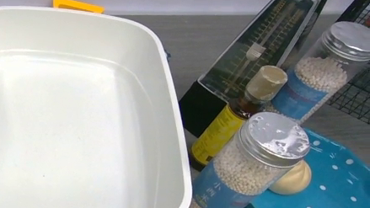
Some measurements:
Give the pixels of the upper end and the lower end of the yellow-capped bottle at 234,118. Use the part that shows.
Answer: 281,69 and 193,160
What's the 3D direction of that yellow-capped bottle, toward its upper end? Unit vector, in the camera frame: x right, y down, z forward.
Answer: x=0.45, y=-0.66, z=-0.60
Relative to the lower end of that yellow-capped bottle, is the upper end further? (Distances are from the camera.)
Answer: nope
